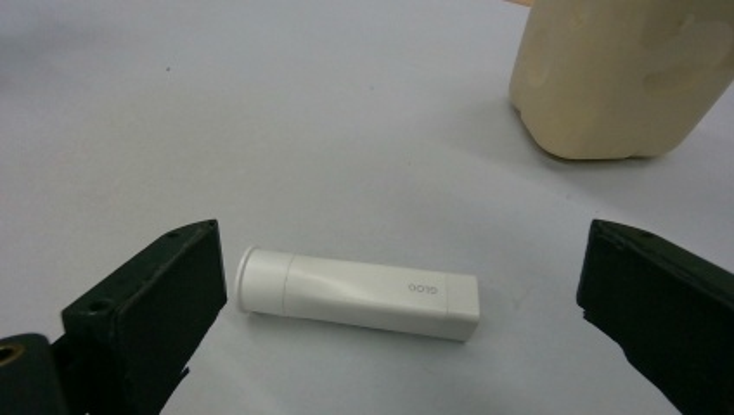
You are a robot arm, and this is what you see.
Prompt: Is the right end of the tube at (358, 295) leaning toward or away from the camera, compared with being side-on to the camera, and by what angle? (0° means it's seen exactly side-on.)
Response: 2 degrees toward

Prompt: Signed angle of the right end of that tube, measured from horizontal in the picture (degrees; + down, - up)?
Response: 8

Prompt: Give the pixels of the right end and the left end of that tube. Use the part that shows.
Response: (480, 313) and (236, 276)

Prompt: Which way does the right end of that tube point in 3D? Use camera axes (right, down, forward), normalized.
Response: [0.99, 0.14, -0.05]

